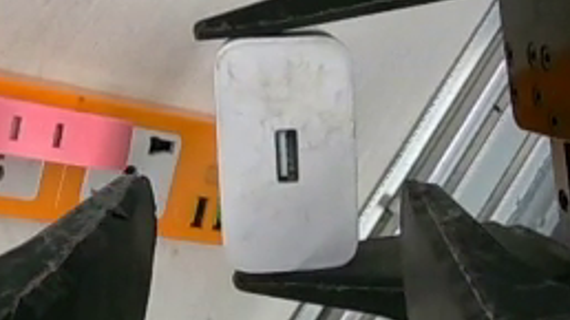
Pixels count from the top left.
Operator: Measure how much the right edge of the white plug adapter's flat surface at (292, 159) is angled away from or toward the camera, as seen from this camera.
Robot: 2° away from the camera
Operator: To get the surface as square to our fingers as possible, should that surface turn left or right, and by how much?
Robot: turn it 5° left
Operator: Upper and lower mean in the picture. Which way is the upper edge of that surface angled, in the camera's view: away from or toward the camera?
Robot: toward the camera
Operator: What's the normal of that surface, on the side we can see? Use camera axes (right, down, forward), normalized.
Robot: [0.03, 0.19, -0.98]
